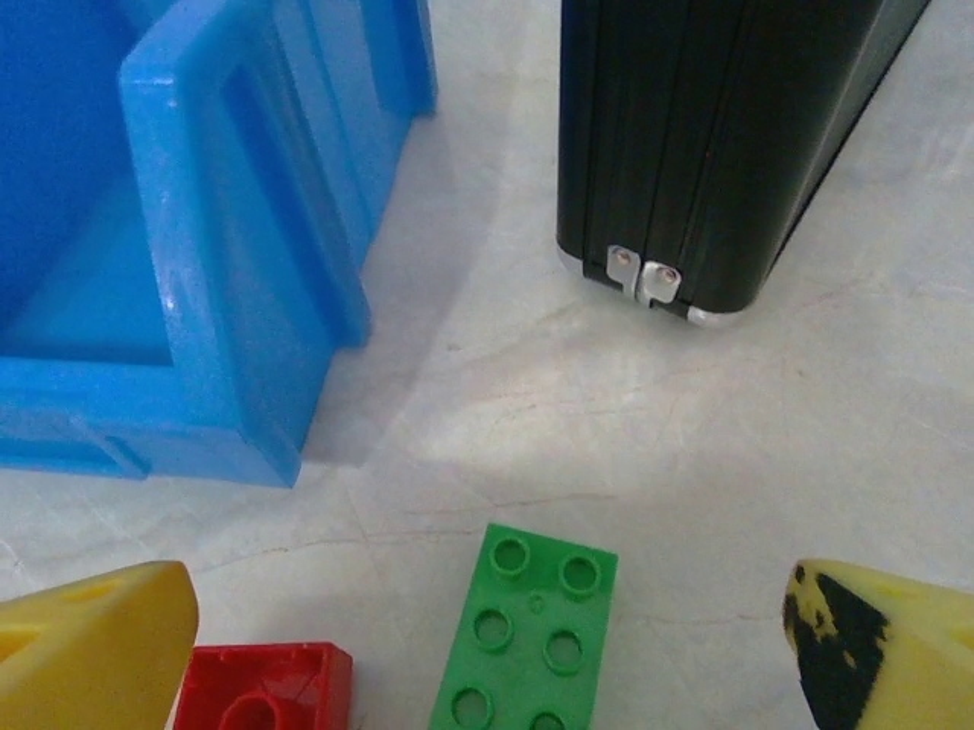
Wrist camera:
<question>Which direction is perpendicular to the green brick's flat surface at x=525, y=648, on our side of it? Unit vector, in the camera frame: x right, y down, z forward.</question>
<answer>x=-0.05, y=-0.62, z=-0.78</answer>
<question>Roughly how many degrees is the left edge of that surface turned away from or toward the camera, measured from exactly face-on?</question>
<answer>0°</answer>
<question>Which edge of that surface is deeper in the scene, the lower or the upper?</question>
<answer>upper</answer>
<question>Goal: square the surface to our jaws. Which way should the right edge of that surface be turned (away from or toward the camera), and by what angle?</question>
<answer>turn it 2° away from the camera</answer>
